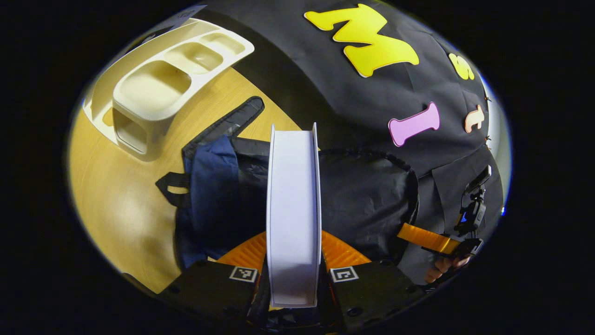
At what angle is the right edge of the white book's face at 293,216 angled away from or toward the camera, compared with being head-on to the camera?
0 degrees
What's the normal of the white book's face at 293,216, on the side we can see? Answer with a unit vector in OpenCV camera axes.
[0.02, -0.36, -0.93]
